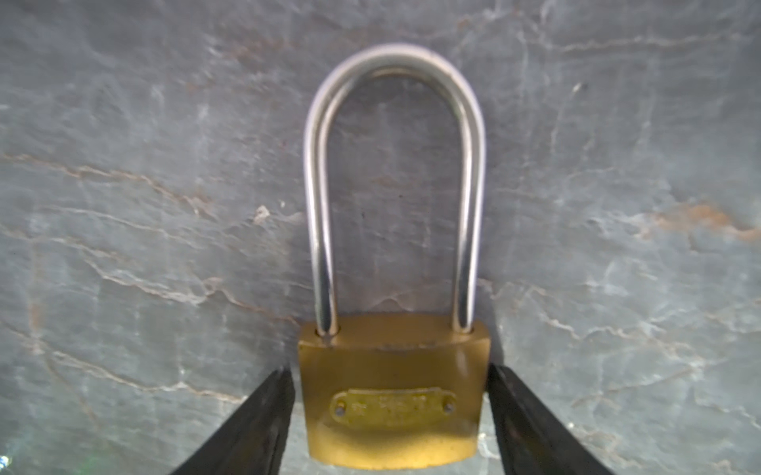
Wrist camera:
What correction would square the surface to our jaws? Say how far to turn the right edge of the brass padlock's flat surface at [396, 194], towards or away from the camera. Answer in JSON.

{"turn": "away", "degrees": 1}

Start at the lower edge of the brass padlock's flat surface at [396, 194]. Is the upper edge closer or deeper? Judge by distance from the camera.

Closer.

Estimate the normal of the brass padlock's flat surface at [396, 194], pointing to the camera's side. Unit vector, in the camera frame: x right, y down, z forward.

[-0.01, 0.31, -0.95]

